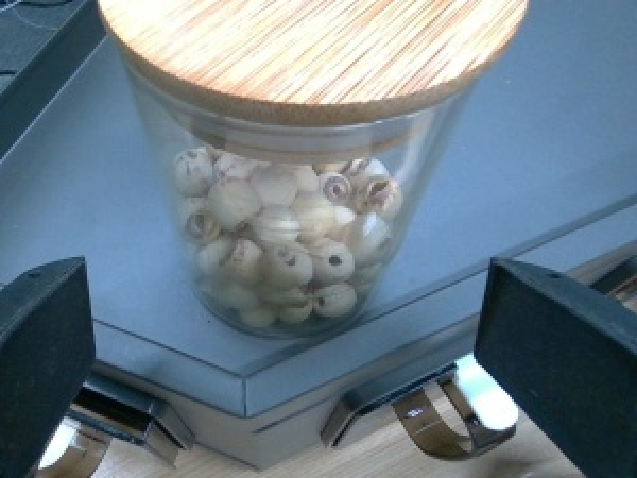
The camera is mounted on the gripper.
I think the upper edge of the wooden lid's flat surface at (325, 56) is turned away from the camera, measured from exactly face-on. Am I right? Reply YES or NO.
YES
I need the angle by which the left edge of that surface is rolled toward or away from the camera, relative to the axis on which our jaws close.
2° away from the camera
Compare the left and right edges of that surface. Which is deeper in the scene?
the right edge
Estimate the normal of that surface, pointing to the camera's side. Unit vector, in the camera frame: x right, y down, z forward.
(0.11, -0.53, -0.84)
